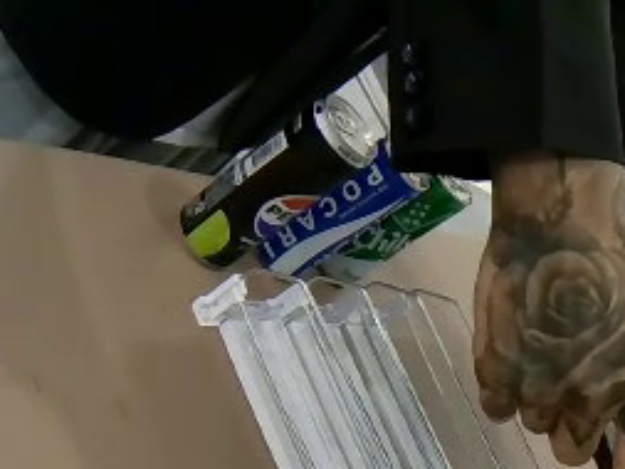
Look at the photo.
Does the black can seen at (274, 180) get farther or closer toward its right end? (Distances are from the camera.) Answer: closer
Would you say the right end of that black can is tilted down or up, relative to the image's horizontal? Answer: up
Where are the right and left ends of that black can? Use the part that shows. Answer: (363, 119) and (188, 246)
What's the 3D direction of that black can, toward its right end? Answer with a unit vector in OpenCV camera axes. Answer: x=0.75, y=-0.49, z=-0.45
